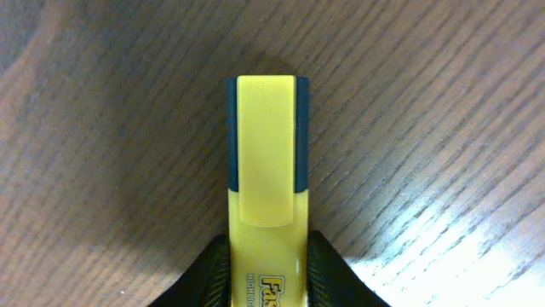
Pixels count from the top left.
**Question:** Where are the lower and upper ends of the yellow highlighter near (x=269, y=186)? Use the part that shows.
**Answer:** (x=270, y=306) and (x=269, y=76)

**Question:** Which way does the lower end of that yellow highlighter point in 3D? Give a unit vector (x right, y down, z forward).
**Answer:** (0.00, 0.98, 0.20)

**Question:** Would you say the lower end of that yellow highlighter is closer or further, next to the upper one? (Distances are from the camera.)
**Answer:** Further

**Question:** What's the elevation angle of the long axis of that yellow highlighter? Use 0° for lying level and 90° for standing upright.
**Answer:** 1°

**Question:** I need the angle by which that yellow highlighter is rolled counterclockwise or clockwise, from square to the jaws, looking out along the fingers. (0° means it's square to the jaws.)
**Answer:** Counterclockwise by 1°

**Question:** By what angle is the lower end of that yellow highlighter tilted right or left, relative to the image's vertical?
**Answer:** 0°

